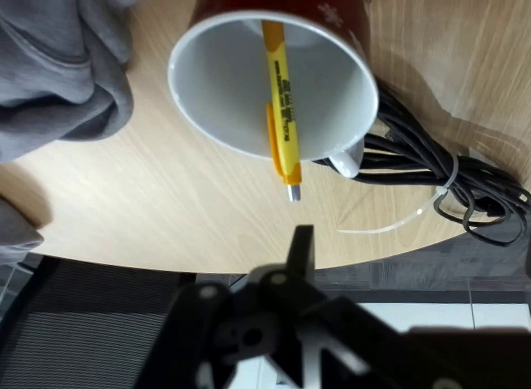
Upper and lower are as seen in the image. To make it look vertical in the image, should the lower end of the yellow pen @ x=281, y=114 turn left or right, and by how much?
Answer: Turn it 6° left.
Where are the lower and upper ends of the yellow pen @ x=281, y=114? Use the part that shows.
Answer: x=290, y=200 and x=272, y=20
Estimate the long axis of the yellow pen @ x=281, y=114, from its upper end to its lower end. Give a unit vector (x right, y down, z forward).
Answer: x=0.11, y=0.97, z=0.20
